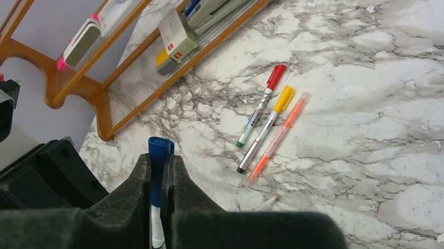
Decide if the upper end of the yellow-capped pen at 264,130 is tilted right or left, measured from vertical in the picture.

right

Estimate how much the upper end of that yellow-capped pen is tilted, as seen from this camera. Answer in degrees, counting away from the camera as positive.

3

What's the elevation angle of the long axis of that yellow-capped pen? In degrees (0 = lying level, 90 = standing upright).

0 degrees

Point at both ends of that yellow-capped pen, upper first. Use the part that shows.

291,87 and 239,172

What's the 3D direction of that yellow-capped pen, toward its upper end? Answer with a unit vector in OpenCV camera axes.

[0.51, -0.86, -0.01]

